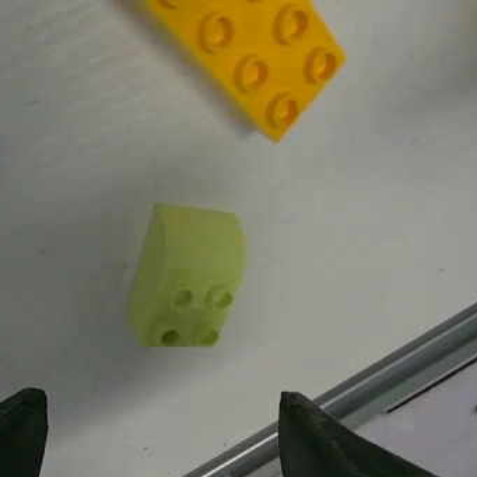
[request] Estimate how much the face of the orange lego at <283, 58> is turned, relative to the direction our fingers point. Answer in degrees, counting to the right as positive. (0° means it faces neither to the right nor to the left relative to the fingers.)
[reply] 24
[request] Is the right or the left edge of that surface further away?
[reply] right
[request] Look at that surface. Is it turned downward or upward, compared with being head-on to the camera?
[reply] down
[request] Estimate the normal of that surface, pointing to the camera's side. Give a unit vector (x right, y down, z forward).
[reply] x=0.48, y=0.46, z=-0.75
